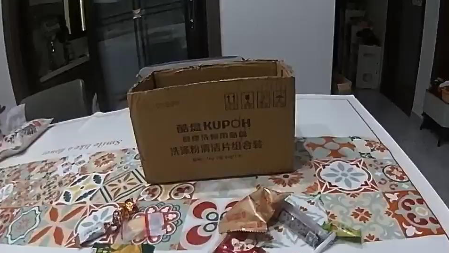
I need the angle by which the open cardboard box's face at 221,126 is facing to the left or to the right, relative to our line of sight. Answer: 3° to the left
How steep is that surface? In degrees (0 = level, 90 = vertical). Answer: 89°
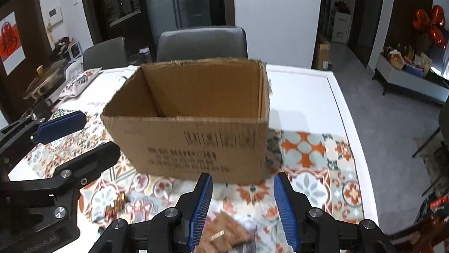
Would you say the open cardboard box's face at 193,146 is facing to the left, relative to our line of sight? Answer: yep
